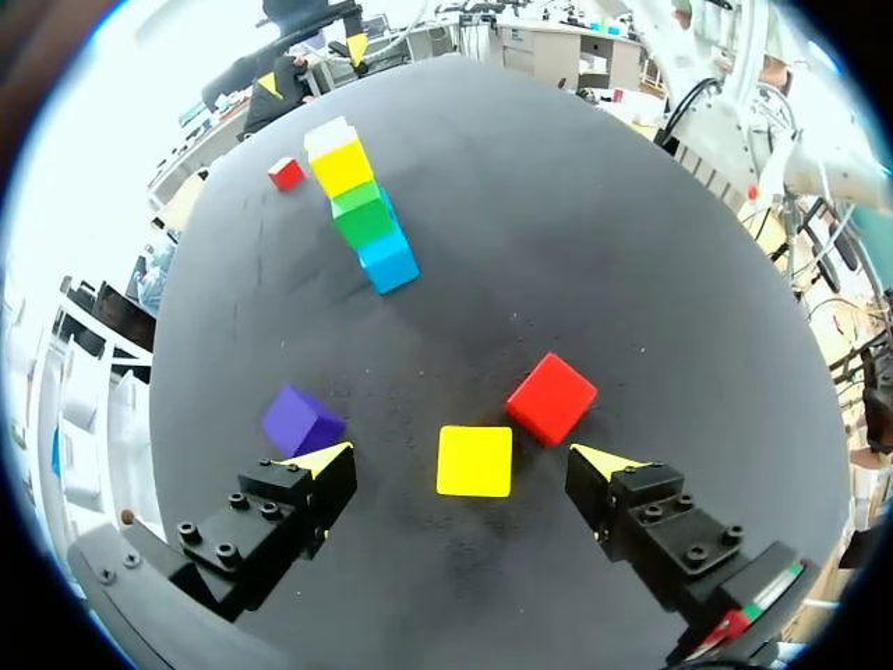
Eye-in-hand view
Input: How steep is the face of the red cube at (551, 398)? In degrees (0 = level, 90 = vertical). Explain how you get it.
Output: Normal (right, down, forward): [-0.18, -0.39, -0.91]
Up: [-0.16, -0.41, -0.90]
Result: 1°.
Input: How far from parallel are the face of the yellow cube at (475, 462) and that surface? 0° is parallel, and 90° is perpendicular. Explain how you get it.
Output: Normal (right, down, forward): [-0.16, -0.43, -0.89]
Other normal: [-0.18, -0.39, -0.91]
Result: 3°.
